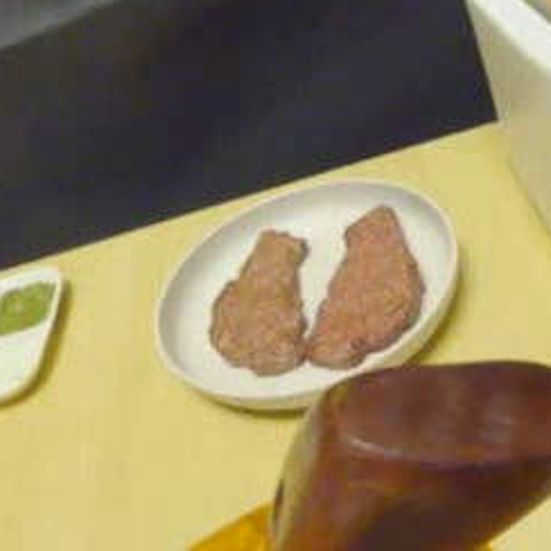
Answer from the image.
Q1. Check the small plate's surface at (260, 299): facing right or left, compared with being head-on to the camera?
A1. left

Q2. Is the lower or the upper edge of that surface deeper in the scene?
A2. the upper edge

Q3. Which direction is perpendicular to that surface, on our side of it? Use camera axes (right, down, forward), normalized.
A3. x=-0.39, y=-0.69, z=-0.61

